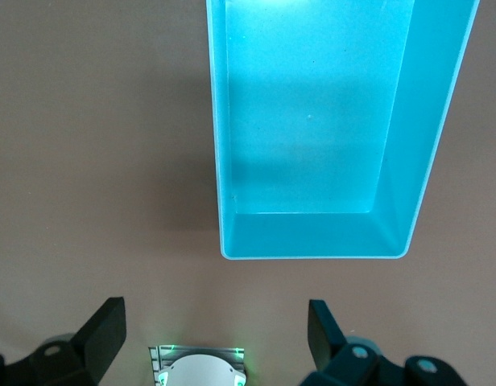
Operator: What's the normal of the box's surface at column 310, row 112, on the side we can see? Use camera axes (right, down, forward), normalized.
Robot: [0.00, 0.45, -0.89]
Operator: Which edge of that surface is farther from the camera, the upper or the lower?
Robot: Lower
